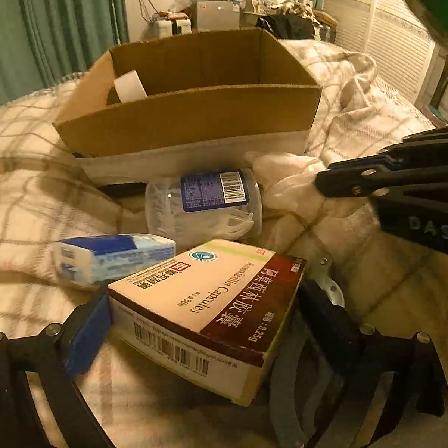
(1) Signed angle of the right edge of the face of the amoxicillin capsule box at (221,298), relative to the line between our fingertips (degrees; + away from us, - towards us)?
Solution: 3
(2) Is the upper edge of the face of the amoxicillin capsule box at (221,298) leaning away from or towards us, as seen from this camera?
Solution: away from us
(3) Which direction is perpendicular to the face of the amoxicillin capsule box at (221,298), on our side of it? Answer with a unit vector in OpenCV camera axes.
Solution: x=0.07, y=-0.96, z=-0.27
